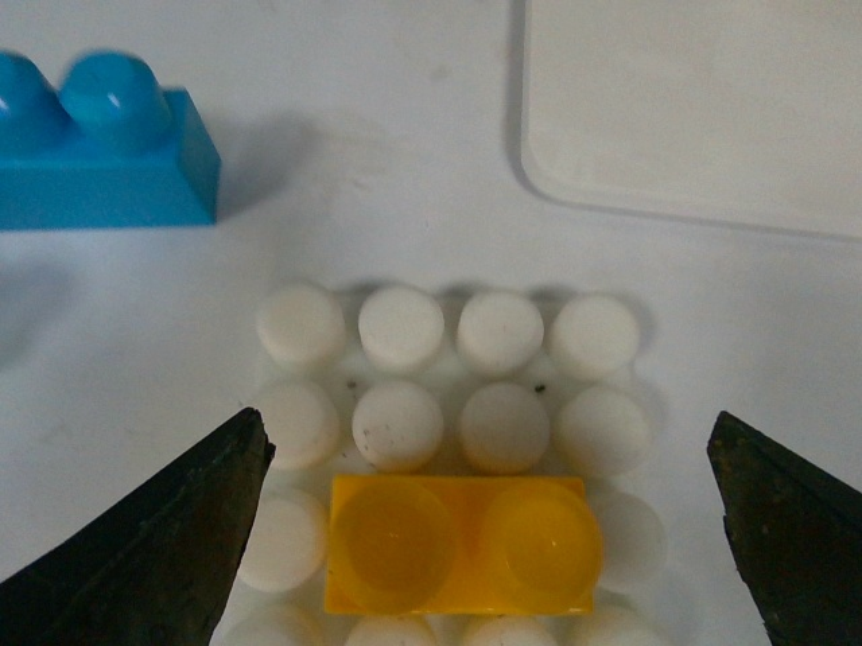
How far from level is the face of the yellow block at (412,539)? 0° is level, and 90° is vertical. 4 degrees
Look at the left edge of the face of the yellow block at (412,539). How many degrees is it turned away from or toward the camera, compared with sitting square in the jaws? toward by 2 degrees
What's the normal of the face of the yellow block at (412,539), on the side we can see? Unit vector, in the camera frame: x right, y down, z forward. [0.07, -0.44, -0.89]
